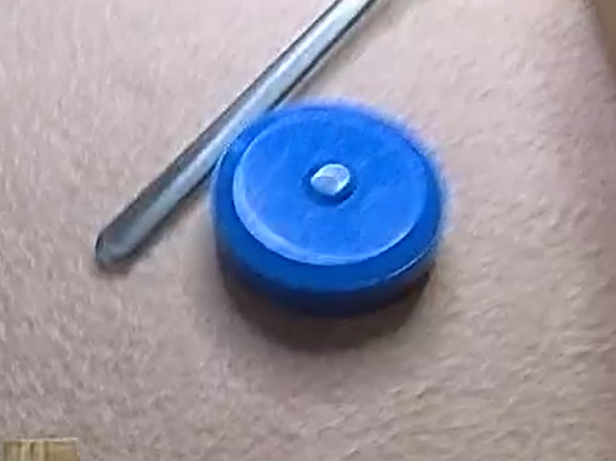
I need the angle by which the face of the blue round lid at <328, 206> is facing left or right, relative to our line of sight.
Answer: right by 1°
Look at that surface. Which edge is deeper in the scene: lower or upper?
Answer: upper
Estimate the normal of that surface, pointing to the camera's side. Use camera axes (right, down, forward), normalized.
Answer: [0.00, -0.56, -0.83]
